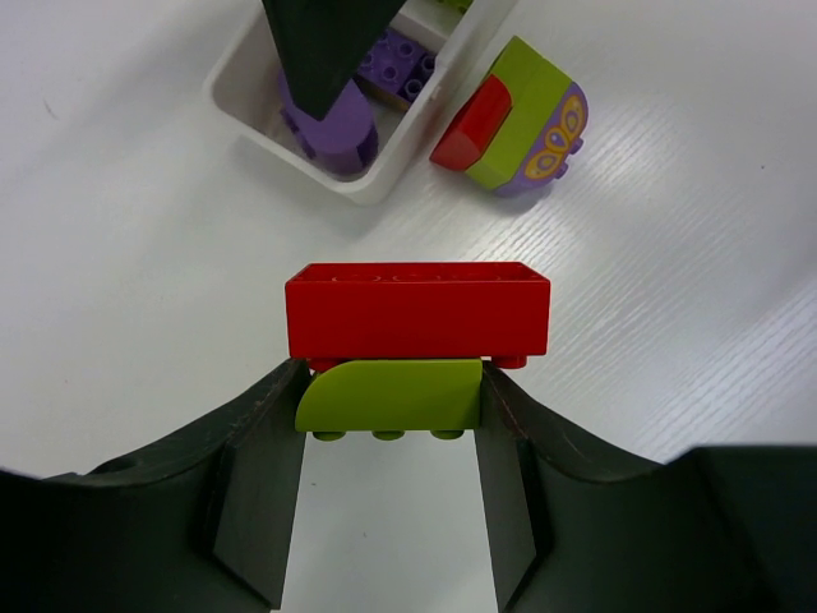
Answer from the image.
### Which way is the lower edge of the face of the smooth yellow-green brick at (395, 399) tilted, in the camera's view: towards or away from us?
Away.

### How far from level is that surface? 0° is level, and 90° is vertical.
19°.

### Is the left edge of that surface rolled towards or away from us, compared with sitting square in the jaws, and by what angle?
Towards by 1°.

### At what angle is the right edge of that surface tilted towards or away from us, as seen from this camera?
Towards by 1°.

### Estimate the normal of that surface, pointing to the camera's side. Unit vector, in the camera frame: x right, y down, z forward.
x=0.00, y=0.22, z=-0.97

